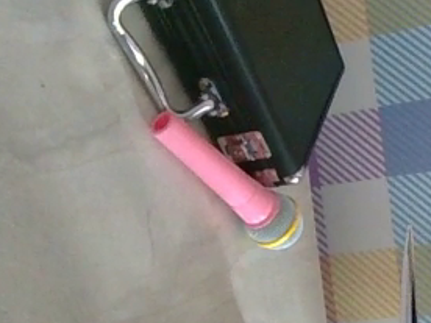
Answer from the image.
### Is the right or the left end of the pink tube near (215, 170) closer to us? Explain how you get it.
Ends: right (271, 219); left (156, 118)
Axis, left to right (right, down, forward): (0.61, 0.57, 0.54)
Result: left

